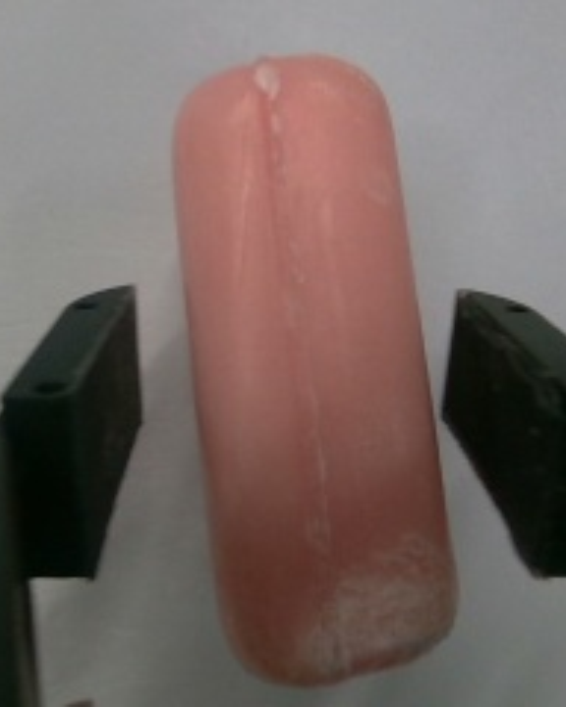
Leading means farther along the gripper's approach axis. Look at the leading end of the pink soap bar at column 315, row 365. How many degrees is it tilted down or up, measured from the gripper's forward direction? 66° up
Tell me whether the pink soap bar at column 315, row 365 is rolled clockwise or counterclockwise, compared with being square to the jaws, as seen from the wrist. Counterclockwise
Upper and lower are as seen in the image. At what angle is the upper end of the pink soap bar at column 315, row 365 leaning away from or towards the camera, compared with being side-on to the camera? 6° away
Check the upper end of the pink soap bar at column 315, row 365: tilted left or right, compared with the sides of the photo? Left
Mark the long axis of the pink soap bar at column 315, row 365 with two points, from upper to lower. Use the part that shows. column 268, row 59 and column 362, row 679
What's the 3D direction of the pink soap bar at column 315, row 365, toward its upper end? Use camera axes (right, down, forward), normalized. (-0.14, -0.98, 0.11)
